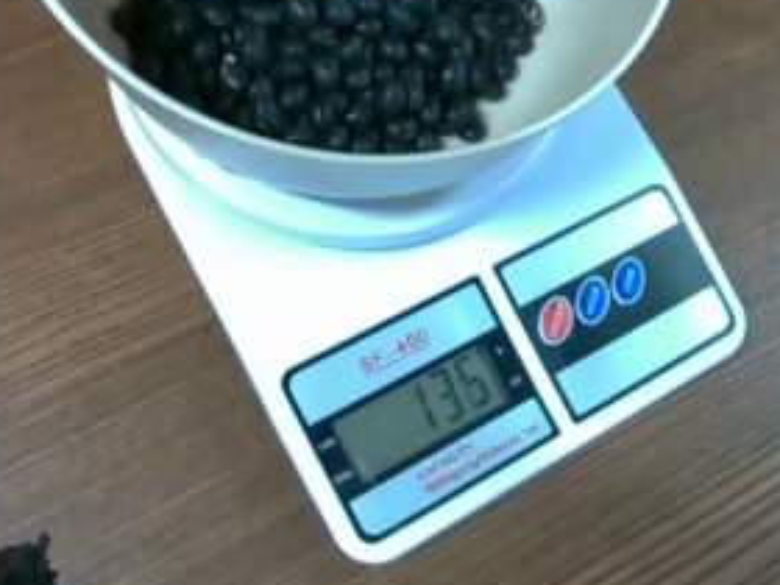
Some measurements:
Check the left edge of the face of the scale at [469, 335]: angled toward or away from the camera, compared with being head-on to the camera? Toward.
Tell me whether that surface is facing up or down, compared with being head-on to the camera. Up.
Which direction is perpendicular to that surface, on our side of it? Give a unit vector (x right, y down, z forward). x=0.14, y=-0.19, z=-0.97
